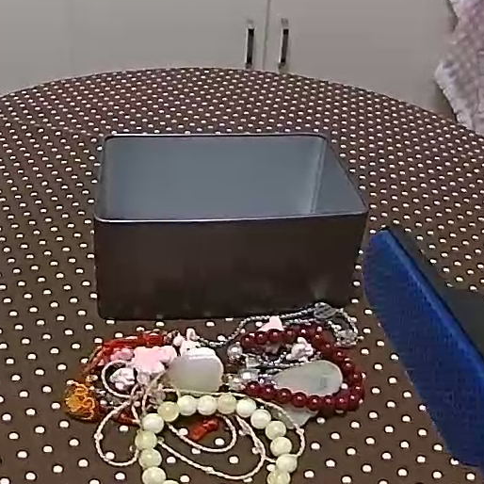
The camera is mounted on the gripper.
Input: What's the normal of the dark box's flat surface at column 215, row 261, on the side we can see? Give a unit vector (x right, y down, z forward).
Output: [0.17, 0.60, -0.78]
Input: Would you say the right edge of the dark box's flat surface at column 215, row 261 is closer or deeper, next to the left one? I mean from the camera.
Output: Deeper
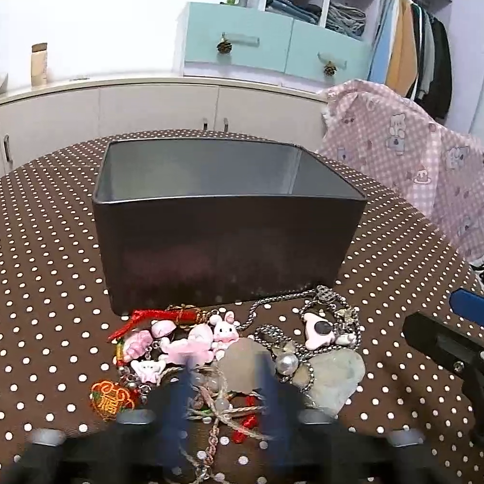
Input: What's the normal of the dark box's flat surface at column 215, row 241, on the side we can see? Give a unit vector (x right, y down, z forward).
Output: [0.32, 0.58, -0.75]
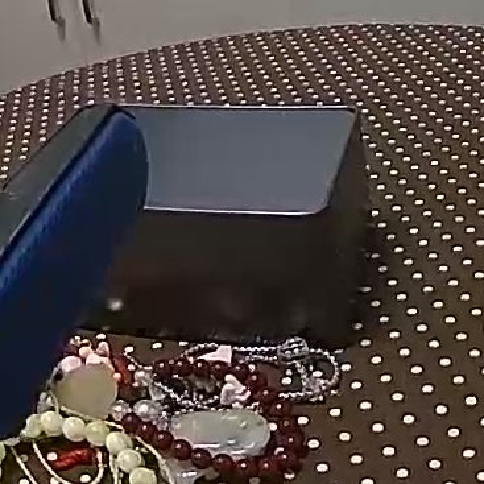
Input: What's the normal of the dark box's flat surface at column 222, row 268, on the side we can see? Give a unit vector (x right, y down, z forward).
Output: [-0.25, 0.56, -0.79]
